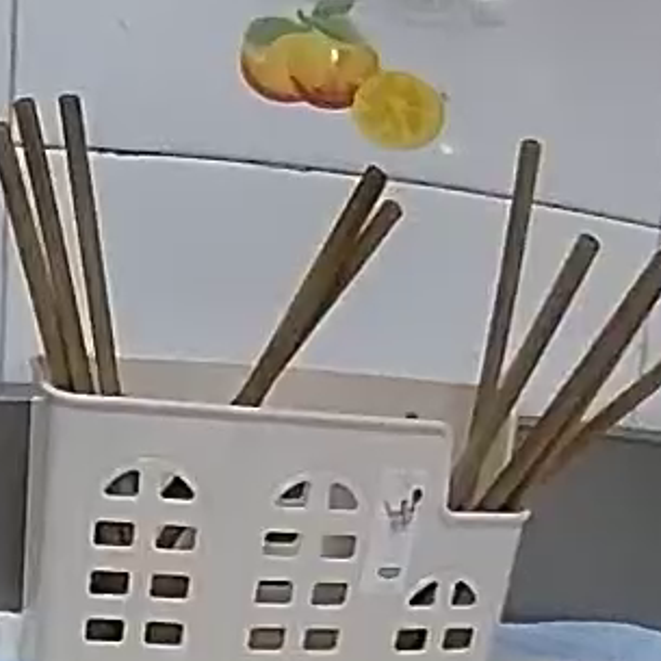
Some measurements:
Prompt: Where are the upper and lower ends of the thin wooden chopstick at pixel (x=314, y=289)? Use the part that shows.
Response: (x=382, y=170) and (x=244, y=408)

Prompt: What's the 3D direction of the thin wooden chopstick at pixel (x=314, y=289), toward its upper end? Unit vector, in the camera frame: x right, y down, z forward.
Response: (0.49, -0.81, -0.33)

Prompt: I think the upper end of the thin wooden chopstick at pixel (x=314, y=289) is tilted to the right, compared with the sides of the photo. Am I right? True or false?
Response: True.

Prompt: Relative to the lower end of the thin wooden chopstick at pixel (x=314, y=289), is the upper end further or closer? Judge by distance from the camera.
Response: Closer.

